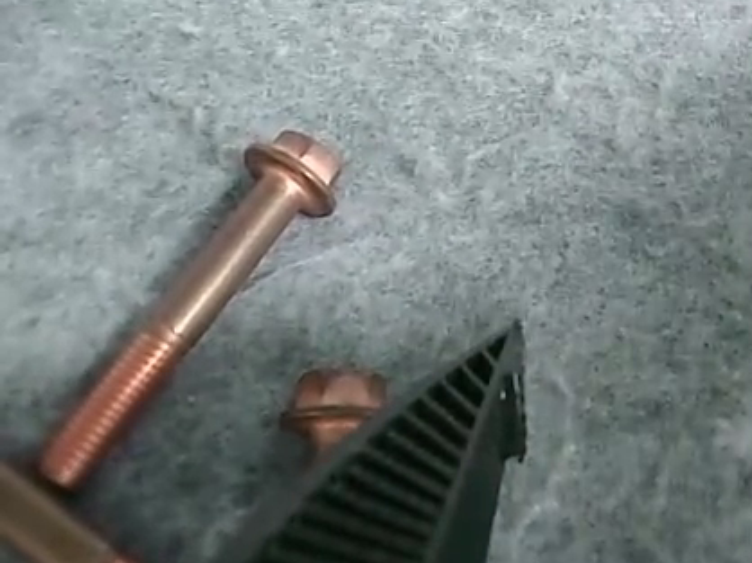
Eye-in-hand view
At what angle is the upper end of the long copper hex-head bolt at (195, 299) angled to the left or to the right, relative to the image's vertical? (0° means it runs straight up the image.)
37 deg right.

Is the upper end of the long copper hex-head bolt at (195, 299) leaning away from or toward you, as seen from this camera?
Away.

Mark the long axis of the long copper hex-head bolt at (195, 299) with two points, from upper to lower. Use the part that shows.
(317, 141) and (55, 482)

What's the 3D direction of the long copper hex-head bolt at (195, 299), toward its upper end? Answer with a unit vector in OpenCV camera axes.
[0.50, -0.80, 0.32]

